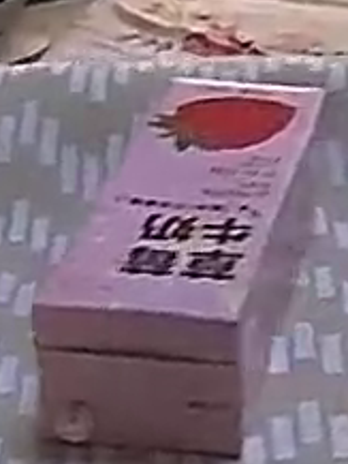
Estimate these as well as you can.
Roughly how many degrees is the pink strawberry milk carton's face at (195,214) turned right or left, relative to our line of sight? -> Left by 4°
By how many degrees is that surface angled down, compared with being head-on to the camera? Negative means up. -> -60
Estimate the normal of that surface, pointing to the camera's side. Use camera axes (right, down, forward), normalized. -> x=-0.05, y=-0.86, z=-0.52
